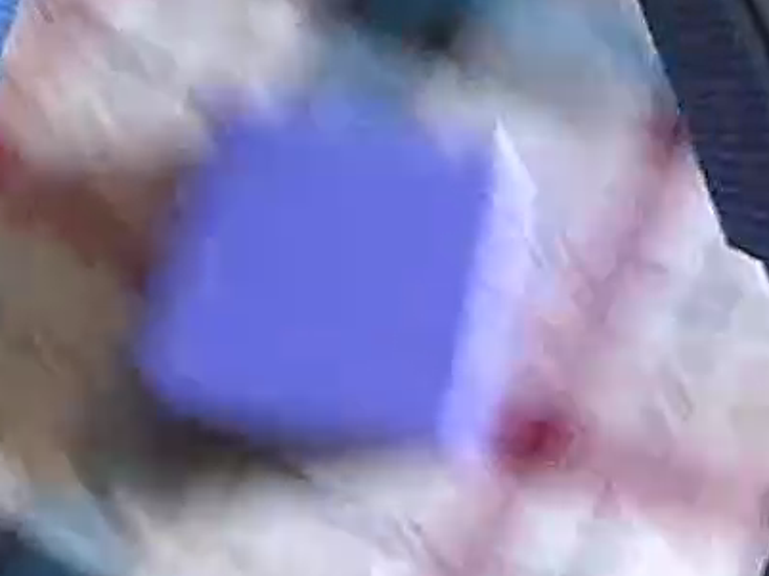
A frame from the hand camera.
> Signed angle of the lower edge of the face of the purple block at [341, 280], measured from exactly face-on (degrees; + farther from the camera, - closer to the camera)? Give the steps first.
Normal (right, down, forward): [0.01, -0.07, -1.00]
Result: -4
